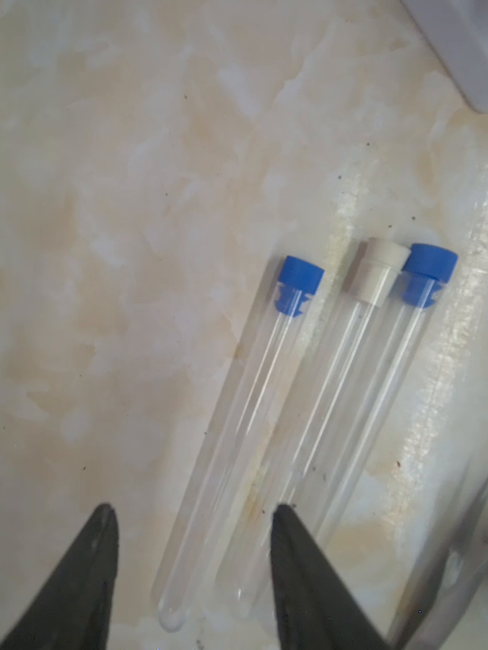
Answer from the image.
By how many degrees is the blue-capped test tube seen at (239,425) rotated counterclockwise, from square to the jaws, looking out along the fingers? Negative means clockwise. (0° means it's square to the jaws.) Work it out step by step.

Ends: upper (304,260); lower (160,625)
Axis, lower to upper (right, down, forward): x=0.37, y=-0.92, z=-0.14
Fingers: x=-0.13, y=-0.48, z=0.87
Result: -21

